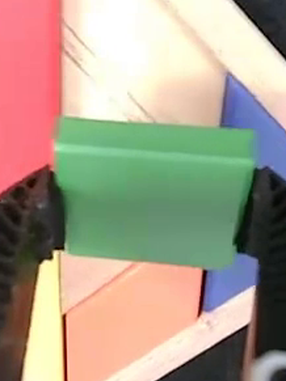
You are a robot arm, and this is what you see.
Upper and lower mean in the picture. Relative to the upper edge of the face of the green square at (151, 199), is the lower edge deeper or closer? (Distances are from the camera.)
Deeper
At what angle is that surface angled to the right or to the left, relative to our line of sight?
Left by 6°
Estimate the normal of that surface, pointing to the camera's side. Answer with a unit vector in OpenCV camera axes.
x=-0.09, y=0.66, z=-0.75
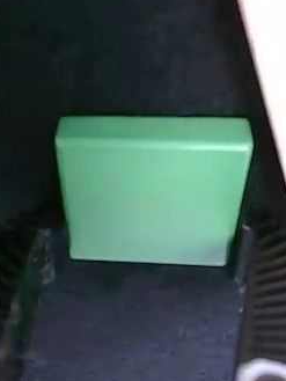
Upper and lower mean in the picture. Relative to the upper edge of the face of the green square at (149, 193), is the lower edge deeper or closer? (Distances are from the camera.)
Deeper
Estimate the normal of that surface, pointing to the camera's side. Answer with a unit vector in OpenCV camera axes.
x=-0.03, y=0.71, z=-0.70
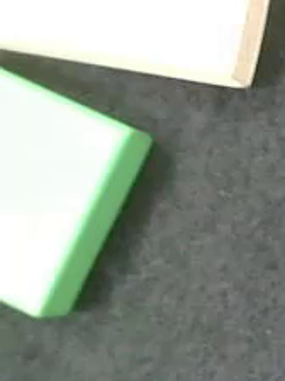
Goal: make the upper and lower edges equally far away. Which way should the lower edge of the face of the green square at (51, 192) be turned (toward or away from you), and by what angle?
Turn it away from me by 7°
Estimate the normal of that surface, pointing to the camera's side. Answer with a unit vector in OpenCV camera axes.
x=-0.43, y=-0.11, z=-0.90
